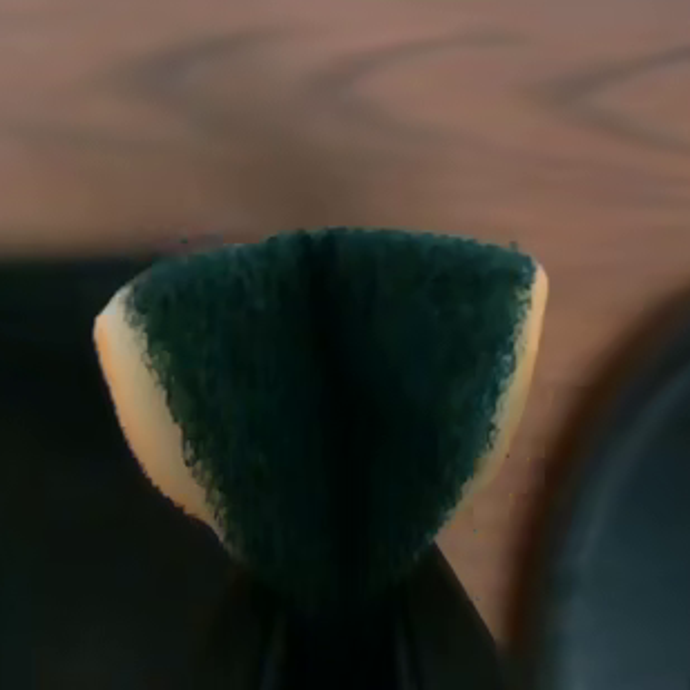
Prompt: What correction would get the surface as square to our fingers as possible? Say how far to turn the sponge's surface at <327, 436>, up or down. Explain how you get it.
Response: Normal (right, down, forward): x=-0.01, y=-0.19, z=-0.98
Fingers: x=-0.01, y=-0.51, z=0.86
Result: turn it 41° down

